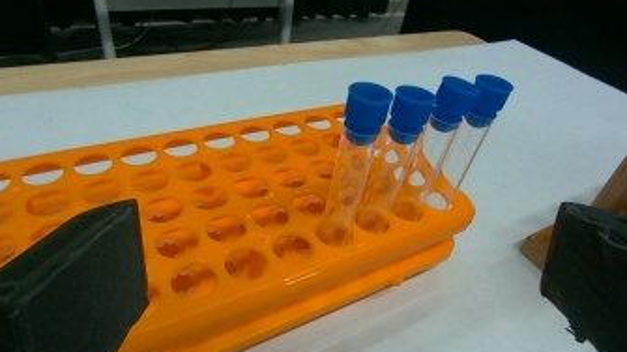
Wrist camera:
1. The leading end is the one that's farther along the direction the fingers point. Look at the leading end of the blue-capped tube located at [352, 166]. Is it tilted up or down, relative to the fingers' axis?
down
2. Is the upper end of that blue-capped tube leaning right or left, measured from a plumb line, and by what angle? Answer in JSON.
{"direction": "right", "degrees": 1}
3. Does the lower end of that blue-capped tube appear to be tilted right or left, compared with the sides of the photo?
left
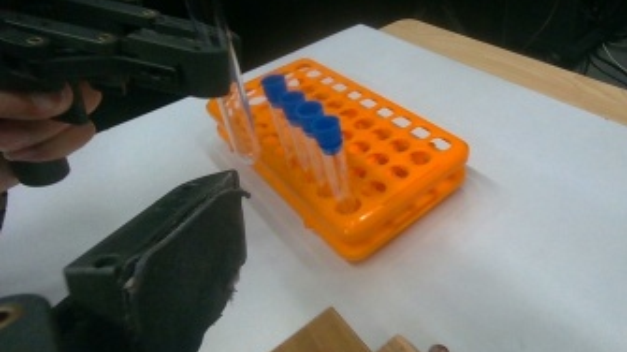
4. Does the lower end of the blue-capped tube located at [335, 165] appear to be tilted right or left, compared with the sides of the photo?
right
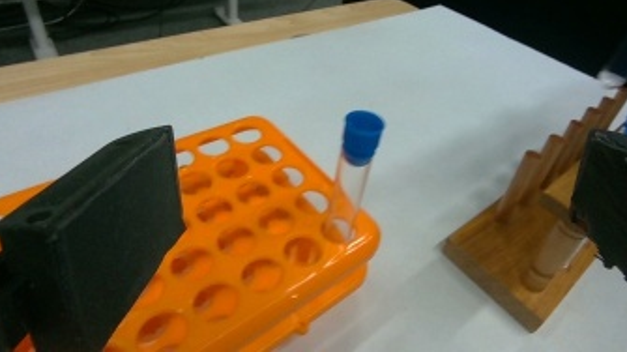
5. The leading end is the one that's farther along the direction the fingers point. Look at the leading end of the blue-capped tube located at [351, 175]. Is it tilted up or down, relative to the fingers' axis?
down
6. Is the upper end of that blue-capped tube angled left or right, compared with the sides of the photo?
right
